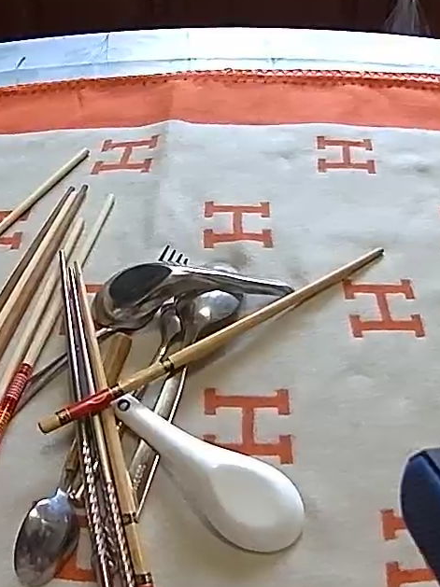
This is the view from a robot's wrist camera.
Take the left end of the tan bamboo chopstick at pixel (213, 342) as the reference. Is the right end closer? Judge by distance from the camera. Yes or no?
No
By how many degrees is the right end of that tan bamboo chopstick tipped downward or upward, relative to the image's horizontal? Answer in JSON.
{"direction": "up", "degrees": 28}
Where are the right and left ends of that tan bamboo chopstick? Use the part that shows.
(384, 249) and (40, 429)
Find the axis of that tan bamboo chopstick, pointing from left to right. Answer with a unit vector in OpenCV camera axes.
x=0.82, y=-0.40, z=0.42
